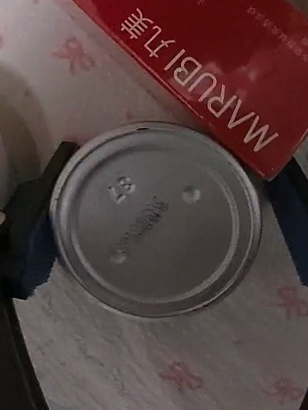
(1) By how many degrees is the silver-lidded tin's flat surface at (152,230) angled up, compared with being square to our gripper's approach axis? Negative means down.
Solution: 29
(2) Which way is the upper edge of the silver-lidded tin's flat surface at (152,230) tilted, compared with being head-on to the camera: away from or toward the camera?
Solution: toward
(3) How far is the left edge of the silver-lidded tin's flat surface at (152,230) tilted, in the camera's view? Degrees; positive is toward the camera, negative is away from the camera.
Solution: 2
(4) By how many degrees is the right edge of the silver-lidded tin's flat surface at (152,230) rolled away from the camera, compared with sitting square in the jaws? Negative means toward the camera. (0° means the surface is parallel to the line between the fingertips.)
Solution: 5
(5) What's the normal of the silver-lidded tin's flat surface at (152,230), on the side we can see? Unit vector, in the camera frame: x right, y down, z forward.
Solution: [0.04, 0.15, -0.99]
